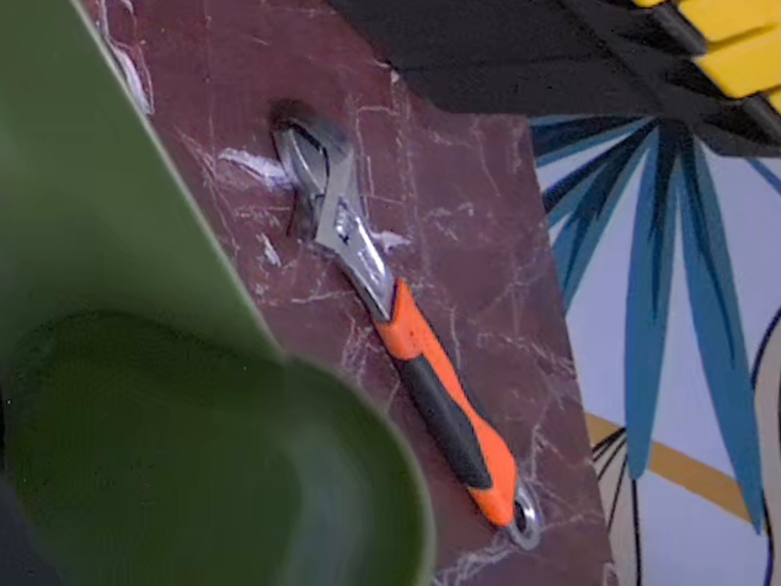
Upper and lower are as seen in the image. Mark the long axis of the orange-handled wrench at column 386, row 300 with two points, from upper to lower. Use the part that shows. column 278, row 108 and column 526, row 547
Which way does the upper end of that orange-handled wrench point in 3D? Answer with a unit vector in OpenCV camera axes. x=-0.33, y=-0.79, z=-0.51
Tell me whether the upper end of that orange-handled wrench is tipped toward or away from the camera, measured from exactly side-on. toward
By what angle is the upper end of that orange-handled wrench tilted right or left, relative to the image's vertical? left by 29 deg
